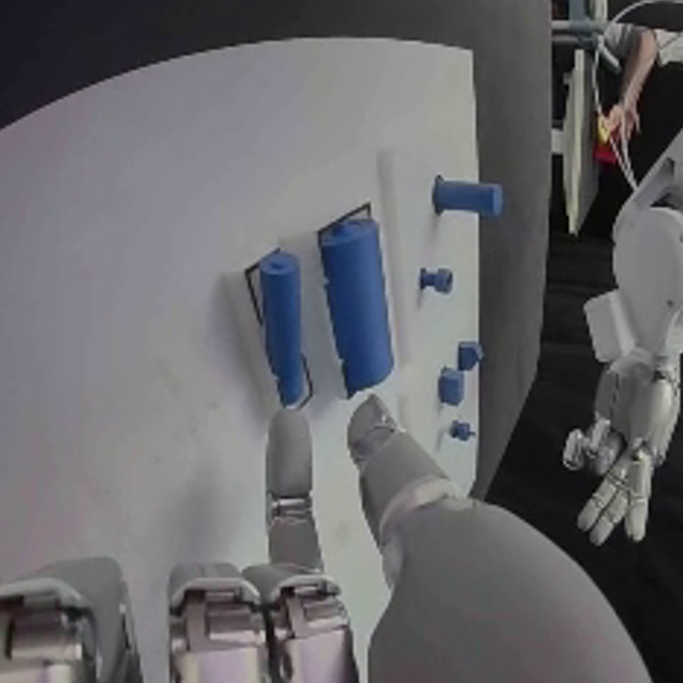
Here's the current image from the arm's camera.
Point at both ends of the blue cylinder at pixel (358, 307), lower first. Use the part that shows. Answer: (372, 391) and (344, 222)
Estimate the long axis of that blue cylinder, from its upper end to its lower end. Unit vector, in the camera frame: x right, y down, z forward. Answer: x=0.22, y=0.87, z=0.44
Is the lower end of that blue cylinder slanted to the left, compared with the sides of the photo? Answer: No.
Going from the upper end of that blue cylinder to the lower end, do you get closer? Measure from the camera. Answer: No.
